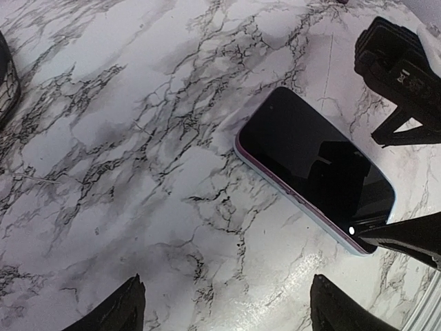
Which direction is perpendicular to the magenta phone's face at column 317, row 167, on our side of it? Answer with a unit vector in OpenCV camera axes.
x=0.17, y=-0.24, z=-0.96
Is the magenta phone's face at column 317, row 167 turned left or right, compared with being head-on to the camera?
right
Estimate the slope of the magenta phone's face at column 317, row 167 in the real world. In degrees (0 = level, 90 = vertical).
4 deg
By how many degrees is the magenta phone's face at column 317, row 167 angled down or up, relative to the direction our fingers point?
37 deg up
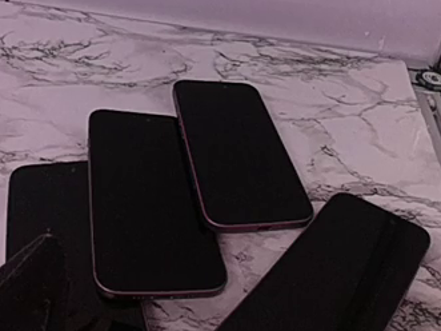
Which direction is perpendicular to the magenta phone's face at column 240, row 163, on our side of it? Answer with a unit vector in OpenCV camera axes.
x=0.18, y=-0.71, z=-0.68
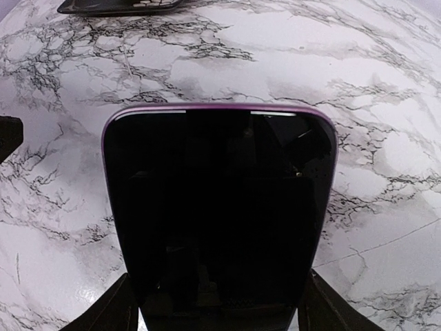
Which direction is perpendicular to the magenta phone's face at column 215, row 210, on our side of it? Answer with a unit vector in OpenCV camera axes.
x=0.03, y=0.23, z=-0.97
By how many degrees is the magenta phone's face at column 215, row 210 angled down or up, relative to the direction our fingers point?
13 deg up
